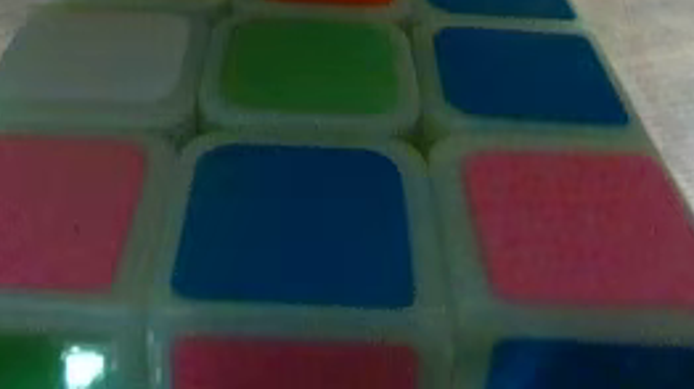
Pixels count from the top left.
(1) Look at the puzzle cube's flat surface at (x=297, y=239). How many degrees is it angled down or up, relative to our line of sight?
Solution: Up by 42 degrees.
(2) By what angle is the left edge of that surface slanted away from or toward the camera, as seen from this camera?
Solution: Toward the camera by 3 degrees.
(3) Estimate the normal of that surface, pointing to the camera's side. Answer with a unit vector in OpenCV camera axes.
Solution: (0.07, -0.71, -0.70)
